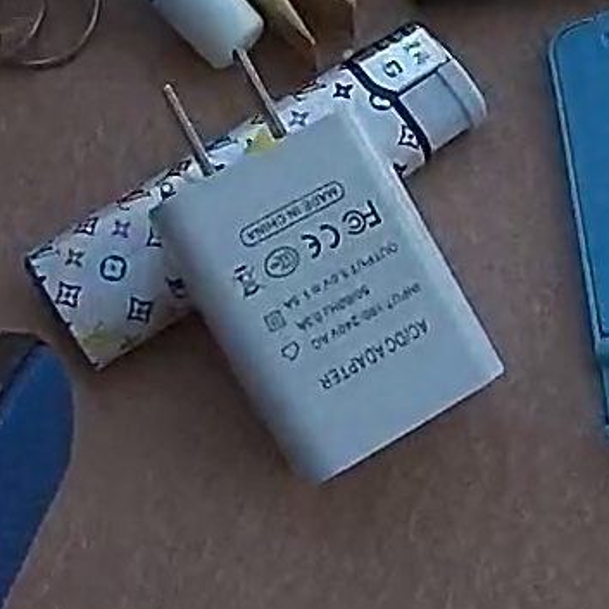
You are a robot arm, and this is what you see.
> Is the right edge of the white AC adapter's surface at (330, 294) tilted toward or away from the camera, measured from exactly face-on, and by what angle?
Away by 8 degrees.
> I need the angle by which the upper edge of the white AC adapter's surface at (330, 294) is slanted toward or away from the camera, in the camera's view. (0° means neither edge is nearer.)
Away by 3 degrees.
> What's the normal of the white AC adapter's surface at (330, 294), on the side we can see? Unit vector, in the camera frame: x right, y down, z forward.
[0.11, -0.03, -0.99]
